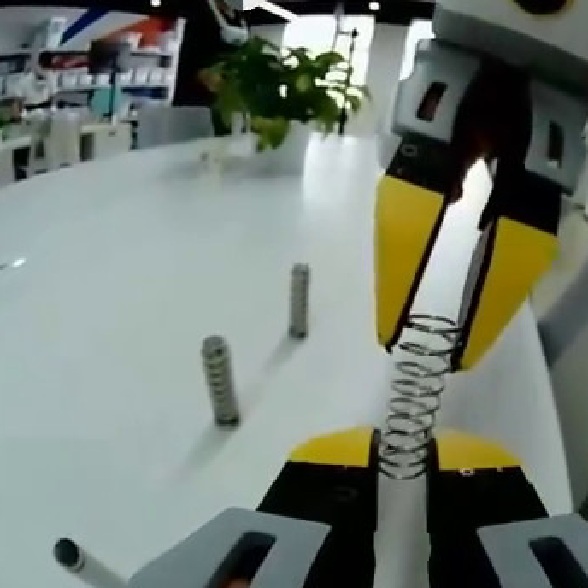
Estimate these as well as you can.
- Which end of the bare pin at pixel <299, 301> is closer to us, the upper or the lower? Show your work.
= Ends: lower <298, 339>; upper <301, 263>
Axis, upper to lower (right, down, forward): (-0.04, 0.88, 0.48)
Result: The upper end
